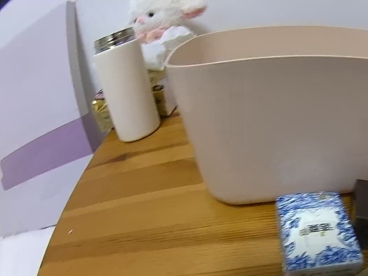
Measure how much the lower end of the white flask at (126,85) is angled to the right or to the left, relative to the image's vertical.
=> 15 degrees right
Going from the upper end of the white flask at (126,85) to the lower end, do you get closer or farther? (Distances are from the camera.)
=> Farther
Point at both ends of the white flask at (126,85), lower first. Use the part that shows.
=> (142,138) and (114,32)
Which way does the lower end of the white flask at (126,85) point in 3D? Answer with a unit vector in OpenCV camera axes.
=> (0.23, 0.85, 0.47)
